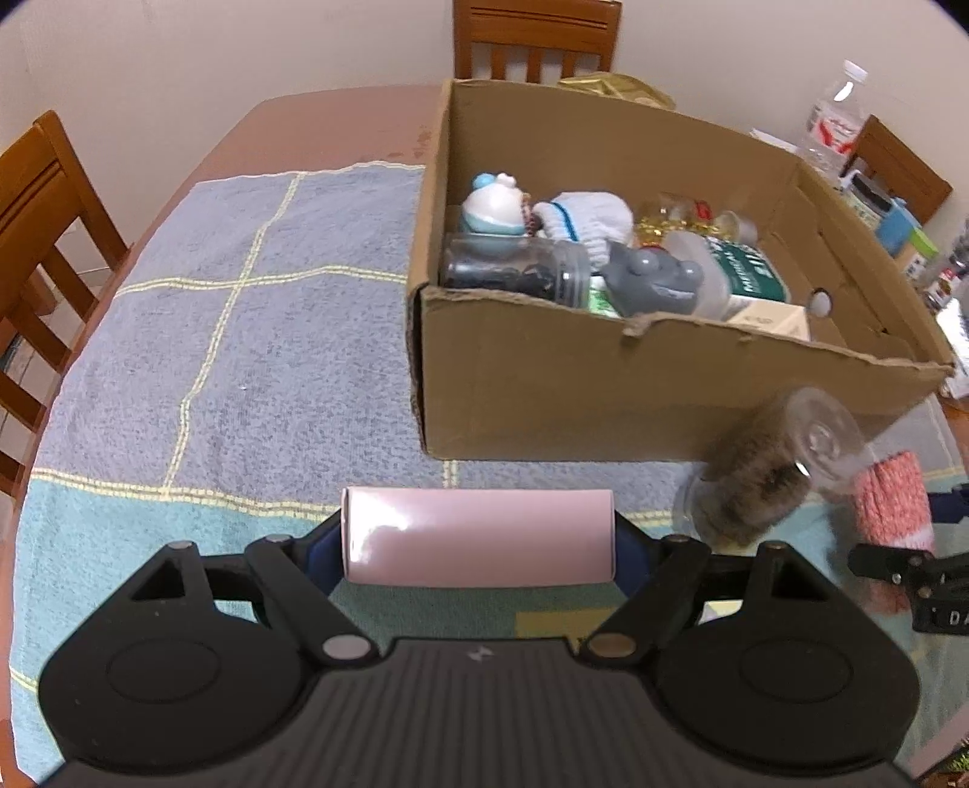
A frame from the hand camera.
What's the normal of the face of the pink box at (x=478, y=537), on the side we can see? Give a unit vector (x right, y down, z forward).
(0.08, -0.26, -0.96)
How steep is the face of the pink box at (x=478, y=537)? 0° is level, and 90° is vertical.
19 deg
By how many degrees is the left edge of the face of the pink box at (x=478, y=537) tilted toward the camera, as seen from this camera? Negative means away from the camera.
4
